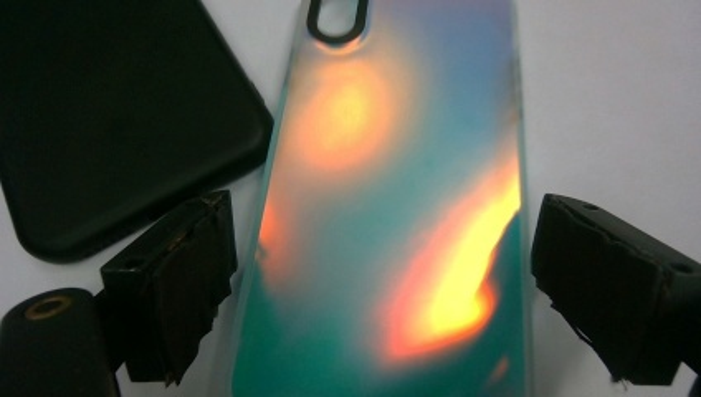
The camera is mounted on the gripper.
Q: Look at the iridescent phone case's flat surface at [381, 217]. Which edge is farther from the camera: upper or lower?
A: Upper
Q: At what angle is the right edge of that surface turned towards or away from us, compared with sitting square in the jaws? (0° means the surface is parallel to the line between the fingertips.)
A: 2° towards
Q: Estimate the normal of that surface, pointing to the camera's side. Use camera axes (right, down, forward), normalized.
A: [-0.03, -0.36, -0.93]
